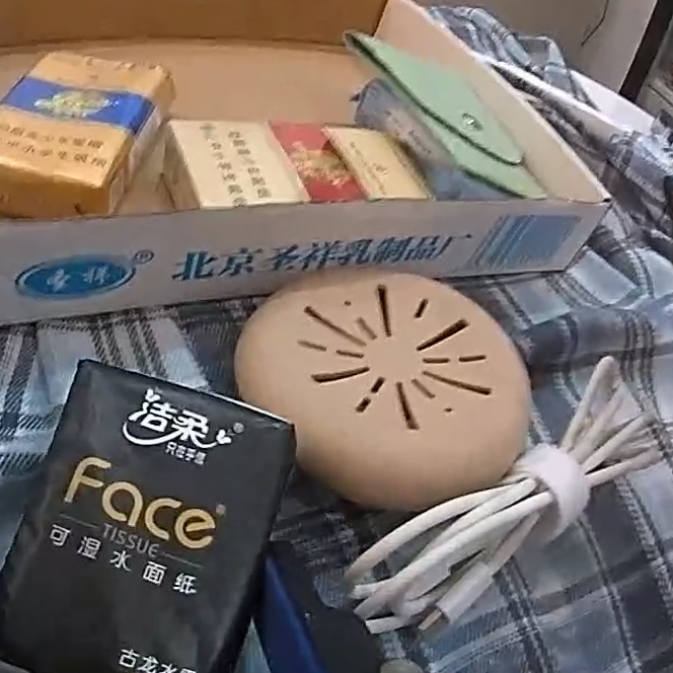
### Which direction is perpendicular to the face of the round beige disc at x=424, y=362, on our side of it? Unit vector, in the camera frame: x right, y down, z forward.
[0.17, -0.74, -0.65]

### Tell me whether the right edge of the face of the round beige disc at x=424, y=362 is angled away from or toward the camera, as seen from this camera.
away

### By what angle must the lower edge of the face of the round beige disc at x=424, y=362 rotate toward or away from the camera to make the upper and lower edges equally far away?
turn it away from the camera by 48°

